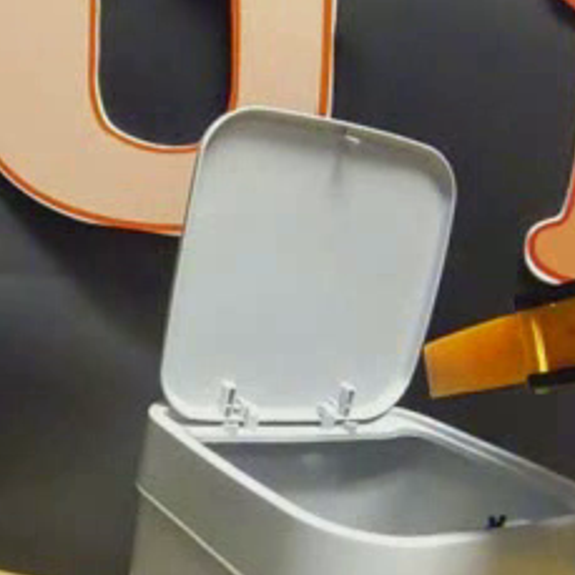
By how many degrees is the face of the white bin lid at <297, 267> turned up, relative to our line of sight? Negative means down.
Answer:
-12
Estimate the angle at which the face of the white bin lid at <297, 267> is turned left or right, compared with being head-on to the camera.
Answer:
Right by 35°.
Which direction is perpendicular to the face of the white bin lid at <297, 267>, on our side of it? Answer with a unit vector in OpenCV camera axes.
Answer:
(0.56, 0.20, -0.81)
